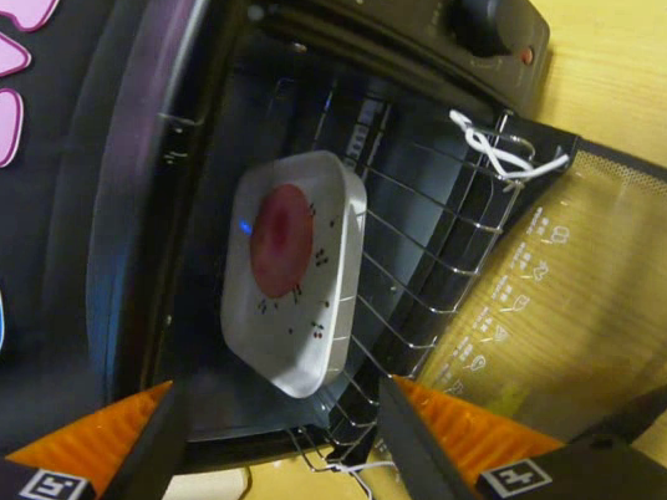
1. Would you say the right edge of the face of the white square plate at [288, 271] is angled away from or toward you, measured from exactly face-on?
Toward me
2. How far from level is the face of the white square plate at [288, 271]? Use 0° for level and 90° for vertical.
3 degrees
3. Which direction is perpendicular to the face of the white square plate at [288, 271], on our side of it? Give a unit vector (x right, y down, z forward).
x=-0.74, y=-0.05, z=-0.67
